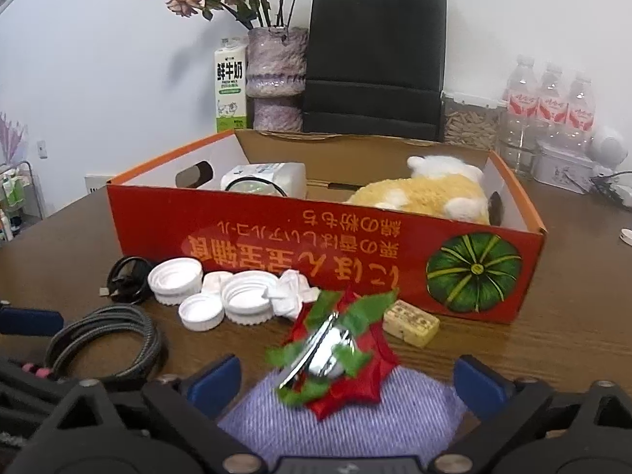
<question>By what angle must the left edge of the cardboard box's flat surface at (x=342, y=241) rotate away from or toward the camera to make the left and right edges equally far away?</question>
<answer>turn it toward the camera by 16 degrees</answer>
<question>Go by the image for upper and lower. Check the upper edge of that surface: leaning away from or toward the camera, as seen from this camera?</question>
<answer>toward</answer>
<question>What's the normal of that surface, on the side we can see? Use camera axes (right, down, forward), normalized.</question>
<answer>x=-0.30, y=0.47, z=-0.83</answer>
